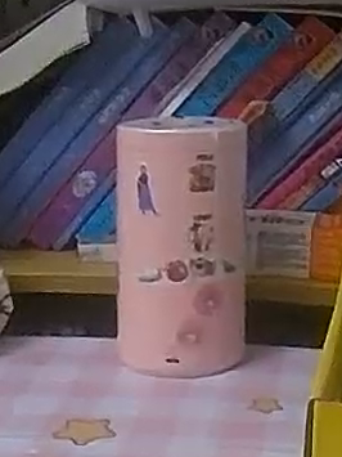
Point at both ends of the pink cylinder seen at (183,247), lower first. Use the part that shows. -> (179,376) and (189,118)
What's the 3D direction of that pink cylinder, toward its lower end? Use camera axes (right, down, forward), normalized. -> [-0.02, 0.98, 0.21]
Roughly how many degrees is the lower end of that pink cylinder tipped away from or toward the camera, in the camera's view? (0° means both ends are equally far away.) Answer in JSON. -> {"direction": "away", "degrees": 14}
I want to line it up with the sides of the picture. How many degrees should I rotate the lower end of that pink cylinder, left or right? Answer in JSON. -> {"turn": "right", "degrees": 2}
